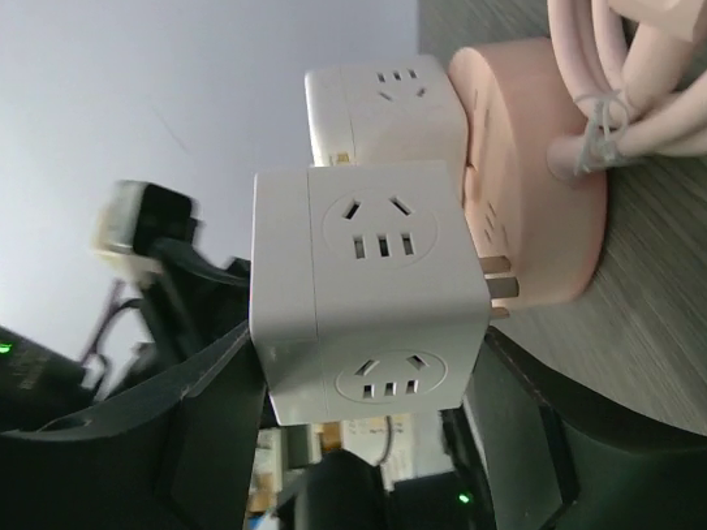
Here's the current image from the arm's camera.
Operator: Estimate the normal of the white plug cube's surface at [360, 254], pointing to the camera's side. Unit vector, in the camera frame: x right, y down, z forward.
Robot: [-0.02, -0.61, -0.79]
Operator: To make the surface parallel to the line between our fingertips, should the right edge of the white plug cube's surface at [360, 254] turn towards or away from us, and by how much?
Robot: turn it 1° towards us
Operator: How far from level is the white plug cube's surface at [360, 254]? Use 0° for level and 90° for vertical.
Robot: 86°
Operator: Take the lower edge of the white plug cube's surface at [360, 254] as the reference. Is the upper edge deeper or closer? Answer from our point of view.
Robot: deeper
